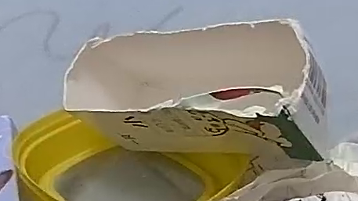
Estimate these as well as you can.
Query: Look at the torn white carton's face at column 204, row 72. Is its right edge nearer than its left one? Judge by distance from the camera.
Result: Yes
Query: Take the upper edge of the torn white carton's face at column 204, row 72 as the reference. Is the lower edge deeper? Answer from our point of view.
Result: No
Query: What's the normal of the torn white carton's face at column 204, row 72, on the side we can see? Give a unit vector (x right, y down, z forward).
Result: [-0.57, -0.32, -0.76]
